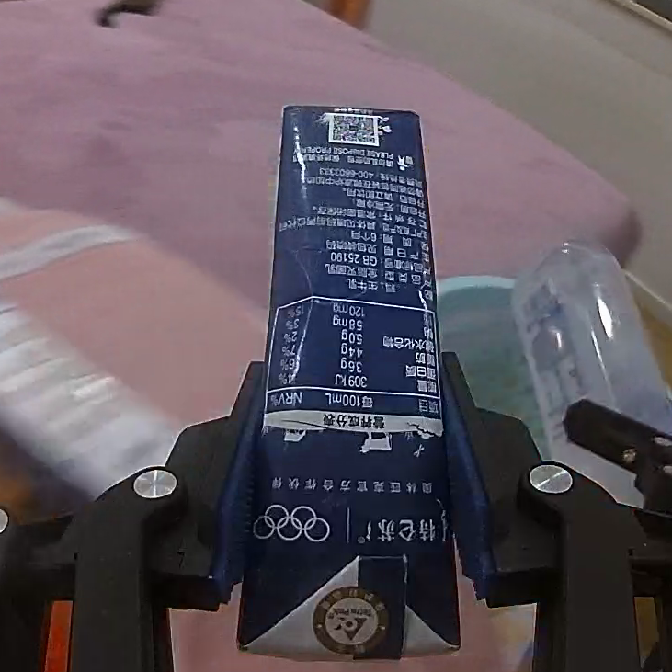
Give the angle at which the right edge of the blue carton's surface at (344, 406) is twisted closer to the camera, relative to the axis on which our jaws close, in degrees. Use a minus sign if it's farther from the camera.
-5

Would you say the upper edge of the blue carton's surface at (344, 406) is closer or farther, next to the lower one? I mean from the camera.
Farther.

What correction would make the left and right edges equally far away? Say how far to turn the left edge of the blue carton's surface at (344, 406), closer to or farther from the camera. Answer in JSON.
{"turn": "farther", "degrees": 4}

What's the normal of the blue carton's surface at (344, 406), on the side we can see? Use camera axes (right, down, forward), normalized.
x=0.06, y=-0.40, z=-0.91

